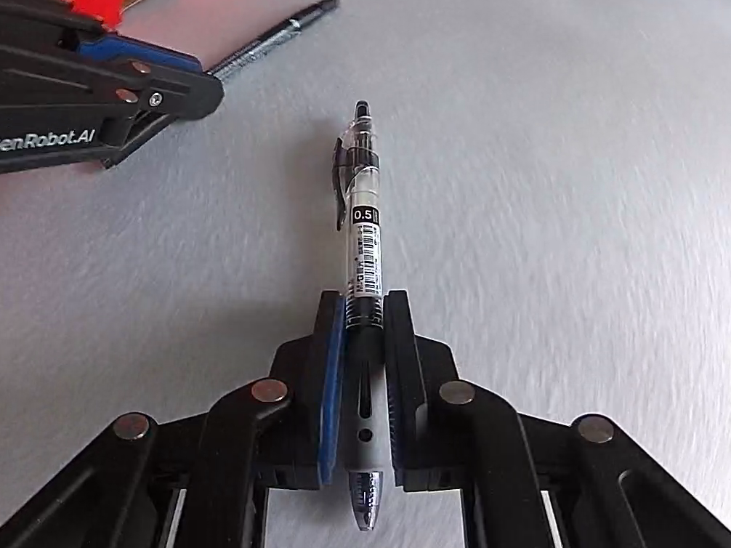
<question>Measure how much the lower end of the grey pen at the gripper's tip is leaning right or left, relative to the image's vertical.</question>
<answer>right by 2°</answer>
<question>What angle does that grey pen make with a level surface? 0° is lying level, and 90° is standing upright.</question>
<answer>2°</answer>
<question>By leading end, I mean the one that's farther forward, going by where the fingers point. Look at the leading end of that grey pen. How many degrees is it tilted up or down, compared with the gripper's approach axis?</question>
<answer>up by 42°</answer>
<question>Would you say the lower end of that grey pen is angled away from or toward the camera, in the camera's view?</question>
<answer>toward</answer>
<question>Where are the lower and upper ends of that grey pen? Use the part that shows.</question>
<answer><369, 530> and <356, 102></answer>
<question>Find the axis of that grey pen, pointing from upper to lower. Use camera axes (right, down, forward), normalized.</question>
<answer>(0.03, 0.92, -0.38)</answer>
